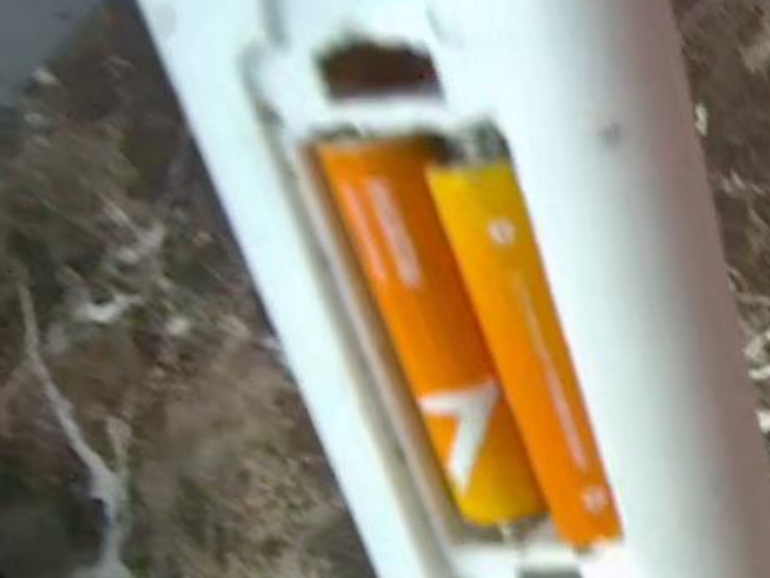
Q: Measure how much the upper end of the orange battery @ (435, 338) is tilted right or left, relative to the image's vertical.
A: 22° left
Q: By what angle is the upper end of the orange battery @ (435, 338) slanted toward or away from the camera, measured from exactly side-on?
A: 19° toward the camera
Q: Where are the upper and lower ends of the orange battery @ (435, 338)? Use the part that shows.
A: (352, 132) and (509, 526)
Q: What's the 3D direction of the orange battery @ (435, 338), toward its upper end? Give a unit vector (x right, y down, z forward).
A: x=-0.30, y=-0.91, z=-0.28
